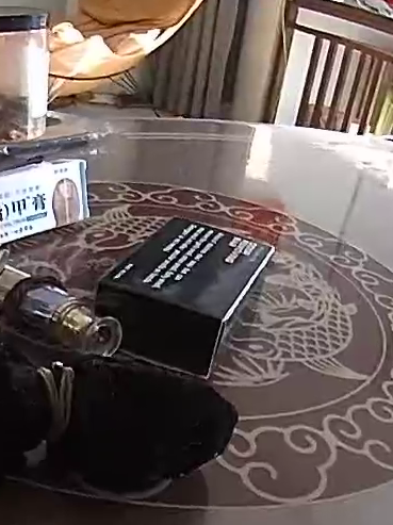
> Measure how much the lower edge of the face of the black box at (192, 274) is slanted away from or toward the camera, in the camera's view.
toward the camera by 63 deg
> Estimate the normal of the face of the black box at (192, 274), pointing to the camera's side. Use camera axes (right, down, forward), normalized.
[0.20, -0.88, -0.42]
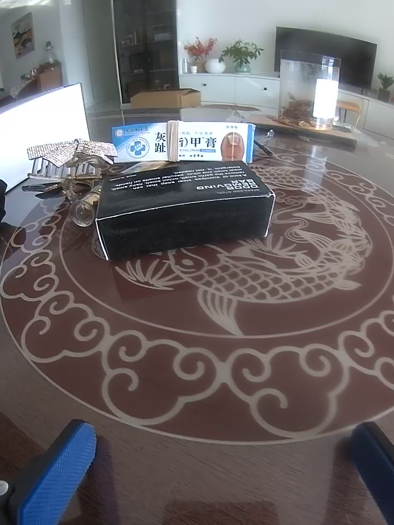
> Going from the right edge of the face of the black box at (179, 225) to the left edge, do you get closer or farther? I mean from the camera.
closer
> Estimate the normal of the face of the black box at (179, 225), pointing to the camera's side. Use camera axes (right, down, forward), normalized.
[0.20, 0.66, -0.73]
